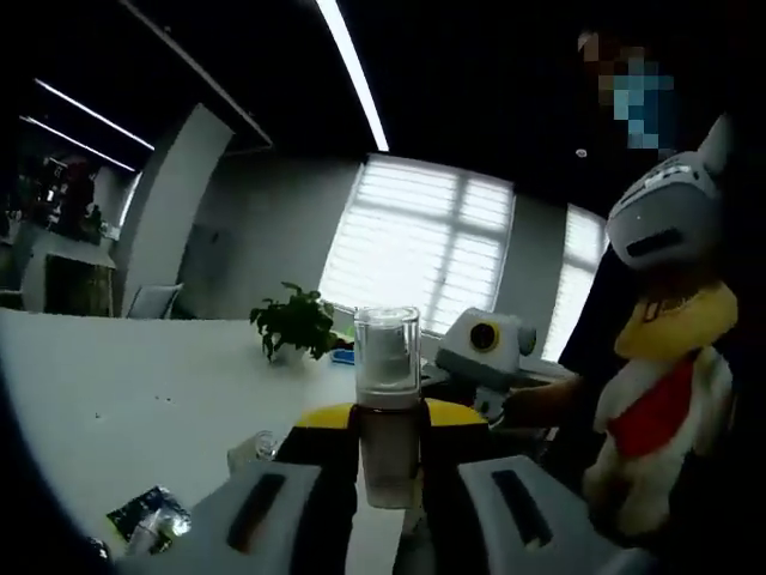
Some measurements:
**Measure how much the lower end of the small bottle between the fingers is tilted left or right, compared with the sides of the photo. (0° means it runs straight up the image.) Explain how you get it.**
Ends: lower <390, 508>; upper <388, 308>
Result: 0 degrees

